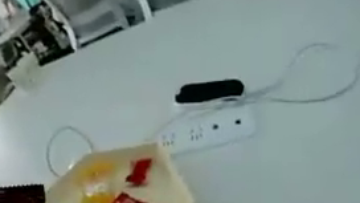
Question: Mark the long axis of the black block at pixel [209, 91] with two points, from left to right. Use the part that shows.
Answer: [174, 96] and [244, 86]

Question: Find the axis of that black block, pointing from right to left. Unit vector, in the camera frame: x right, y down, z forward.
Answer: [-0.91, 0.10, 0.40]

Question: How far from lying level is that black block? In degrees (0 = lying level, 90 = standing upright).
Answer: 0 degrees.

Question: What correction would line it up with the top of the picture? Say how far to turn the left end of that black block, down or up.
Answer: Turn it up by 8 degrees.

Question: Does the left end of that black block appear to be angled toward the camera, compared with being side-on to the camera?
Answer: No.

